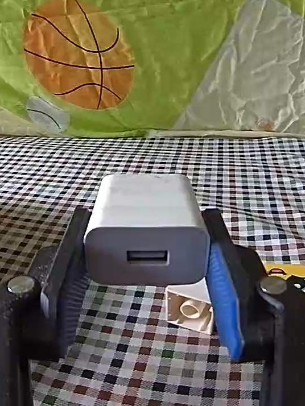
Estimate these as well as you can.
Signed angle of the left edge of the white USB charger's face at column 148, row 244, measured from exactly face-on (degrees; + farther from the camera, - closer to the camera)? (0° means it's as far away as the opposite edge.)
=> 0
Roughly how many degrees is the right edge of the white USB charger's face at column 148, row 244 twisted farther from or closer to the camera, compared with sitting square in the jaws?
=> closer by 1°
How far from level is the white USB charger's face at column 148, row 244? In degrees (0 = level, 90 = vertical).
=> 77°
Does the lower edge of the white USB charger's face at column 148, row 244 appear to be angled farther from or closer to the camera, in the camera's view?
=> farther
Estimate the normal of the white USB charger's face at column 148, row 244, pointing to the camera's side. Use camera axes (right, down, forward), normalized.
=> x=0.01, y=0.32, z=-0.95
